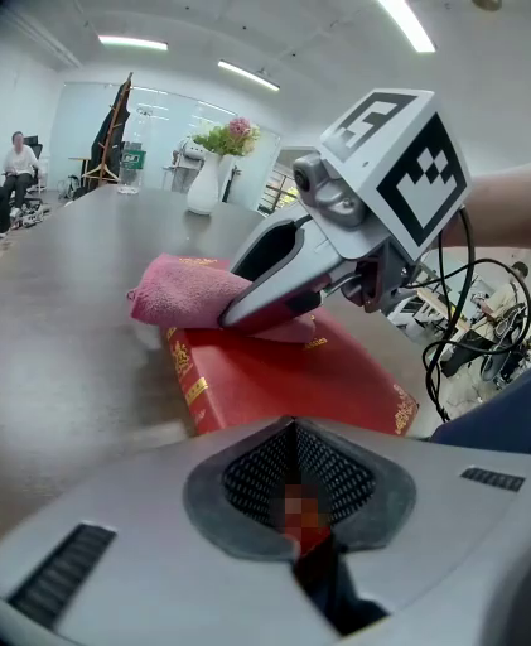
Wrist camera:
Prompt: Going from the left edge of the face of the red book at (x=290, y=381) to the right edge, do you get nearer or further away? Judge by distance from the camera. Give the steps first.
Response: Normal (right, down, forward): x=0.28, y=-0.74, z=-0.61
Result: Further away

